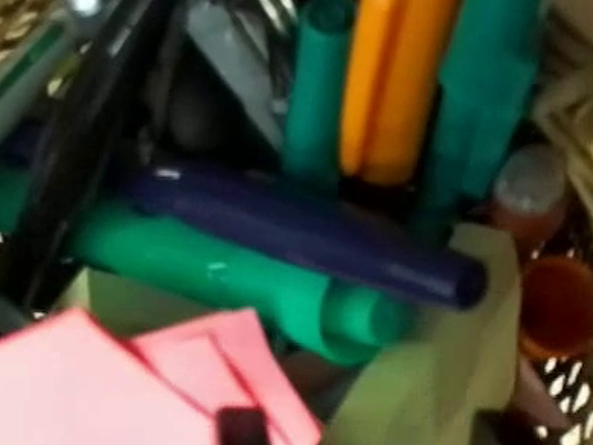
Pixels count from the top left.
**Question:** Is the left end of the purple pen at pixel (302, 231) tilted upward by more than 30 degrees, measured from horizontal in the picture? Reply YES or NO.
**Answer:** NO

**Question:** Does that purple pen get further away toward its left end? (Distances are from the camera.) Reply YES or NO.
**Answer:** YES

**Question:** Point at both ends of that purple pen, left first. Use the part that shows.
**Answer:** (125, 168) and (483, 296)

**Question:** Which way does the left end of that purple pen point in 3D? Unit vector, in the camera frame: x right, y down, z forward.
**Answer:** x=-0.66, y=-0.23, z=0.72

